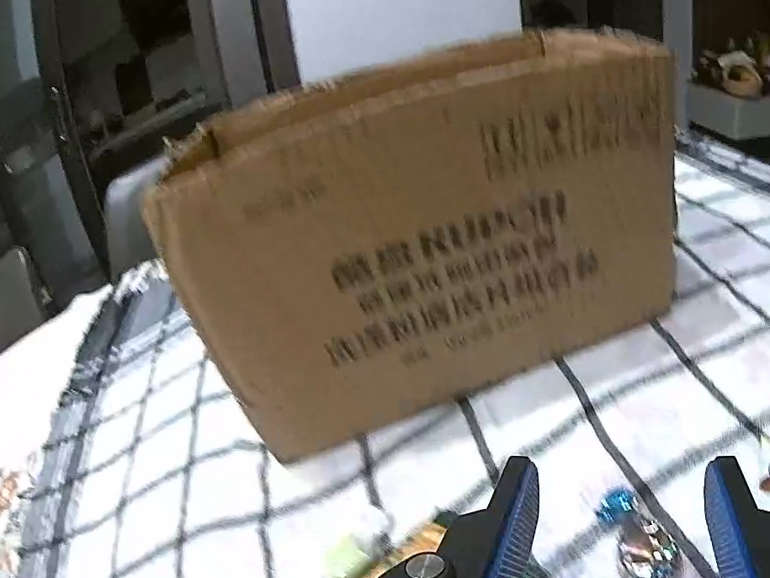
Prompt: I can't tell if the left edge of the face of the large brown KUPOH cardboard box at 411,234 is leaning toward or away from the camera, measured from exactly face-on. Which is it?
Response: toward

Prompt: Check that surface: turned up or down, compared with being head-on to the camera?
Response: down

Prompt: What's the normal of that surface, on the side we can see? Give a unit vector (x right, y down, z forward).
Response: x=0.15, y=0.48, z=-0.86

